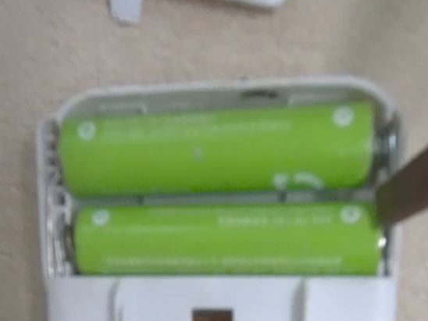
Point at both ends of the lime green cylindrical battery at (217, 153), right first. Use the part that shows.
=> (376, 147) and (60, 159)
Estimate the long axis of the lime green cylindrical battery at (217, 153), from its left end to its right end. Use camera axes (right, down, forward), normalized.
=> x=0.99, y=-0.03, z=-0.11
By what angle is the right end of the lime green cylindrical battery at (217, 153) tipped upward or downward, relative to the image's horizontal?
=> upward by 2 degrees
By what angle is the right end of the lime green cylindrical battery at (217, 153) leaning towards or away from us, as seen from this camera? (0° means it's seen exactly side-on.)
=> towards us by 7 degrees
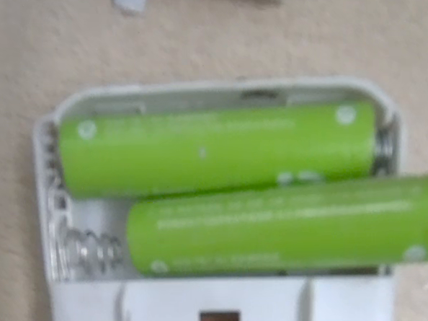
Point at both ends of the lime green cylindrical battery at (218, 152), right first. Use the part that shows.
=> (376, 137) and (62, 168)
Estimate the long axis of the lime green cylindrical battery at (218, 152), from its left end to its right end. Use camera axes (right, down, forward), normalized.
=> x=0.99, y=-0.09, z=-0.05
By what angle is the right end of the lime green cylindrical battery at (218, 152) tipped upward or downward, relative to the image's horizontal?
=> upward by 6 degrees
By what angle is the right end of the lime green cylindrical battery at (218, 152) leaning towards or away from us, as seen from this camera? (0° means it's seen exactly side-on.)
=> towards us by 2 degrees
